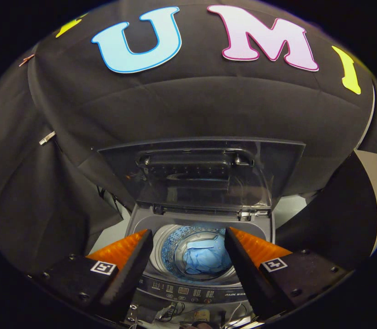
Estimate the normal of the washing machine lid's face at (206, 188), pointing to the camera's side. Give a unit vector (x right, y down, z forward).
(-0.21, 0.68, -0.70)

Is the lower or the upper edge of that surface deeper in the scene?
lower

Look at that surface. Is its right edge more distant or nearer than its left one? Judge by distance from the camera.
nearer

